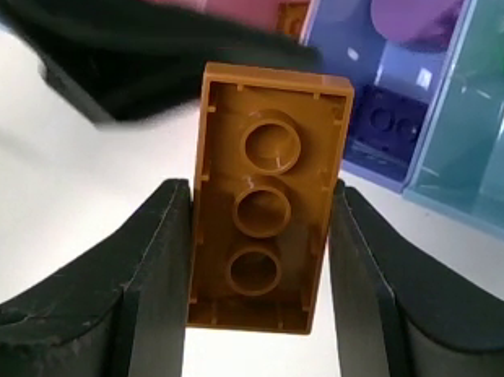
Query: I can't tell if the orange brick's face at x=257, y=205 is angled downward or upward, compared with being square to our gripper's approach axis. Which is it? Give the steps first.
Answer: Normal (right, down, forward): x=0.02, y=0.40, z=-0.92
Fingers: x=0.01, y=-0.83, z=0.56
Result: up
